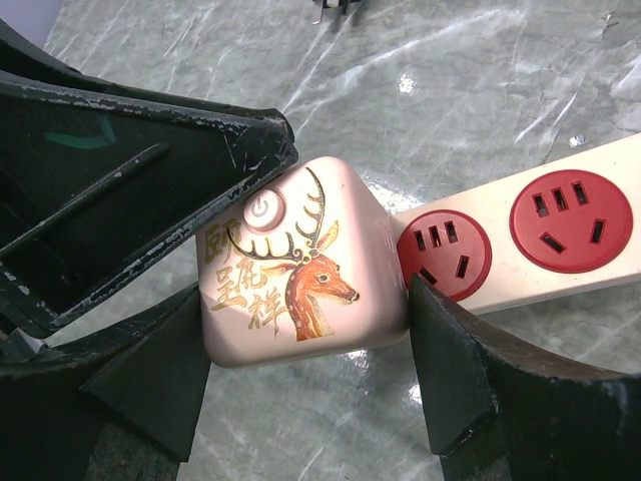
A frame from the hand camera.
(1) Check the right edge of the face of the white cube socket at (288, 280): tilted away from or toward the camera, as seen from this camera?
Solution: toward
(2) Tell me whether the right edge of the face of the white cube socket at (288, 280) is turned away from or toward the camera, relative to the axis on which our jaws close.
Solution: toward
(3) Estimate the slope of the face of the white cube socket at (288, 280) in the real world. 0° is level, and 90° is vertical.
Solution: 10 degrees
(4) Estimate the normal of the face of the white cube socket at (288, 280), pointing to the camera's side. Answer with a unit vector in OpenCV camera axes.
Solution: (-0.31, -0.14, -0.94)
